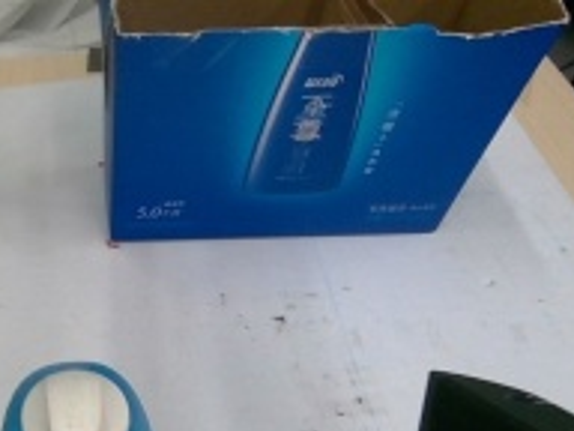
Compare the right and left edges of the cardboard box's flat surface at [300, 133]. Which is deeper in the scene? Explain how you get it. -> Normal (right, down, forward): (0.21, 0.69, -0.69)
Result: right
